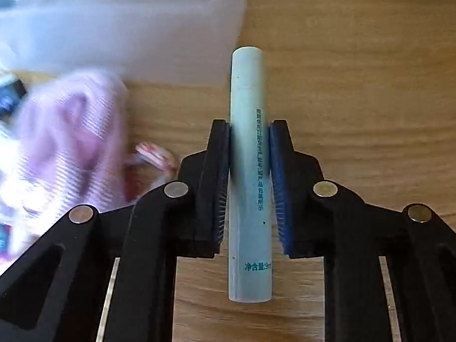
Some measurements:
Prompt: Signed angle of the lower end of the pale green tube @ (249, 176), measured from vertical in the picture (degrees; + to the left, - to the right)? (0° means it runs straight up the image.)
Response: -1

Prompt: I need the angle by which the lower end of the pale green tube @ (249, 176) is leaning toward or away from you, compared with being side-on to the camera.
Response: Toward me by 12 degrees.

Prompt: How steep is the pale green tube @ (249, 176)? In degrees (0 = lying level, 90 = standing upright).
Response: 12 degrees.

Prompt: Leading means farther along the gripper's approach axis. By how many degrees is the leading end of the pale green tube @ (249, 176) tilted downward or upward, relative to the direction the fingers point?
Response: Upward by 42 degrees.

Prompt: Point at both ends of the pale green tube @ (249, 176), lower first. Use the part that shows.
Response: (250, 302) and (247, 47)

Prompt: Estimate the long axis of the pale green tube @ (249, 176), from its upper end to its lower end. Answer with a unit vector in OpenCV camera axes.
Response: x=-0.01, y=0.98, z=-0.20

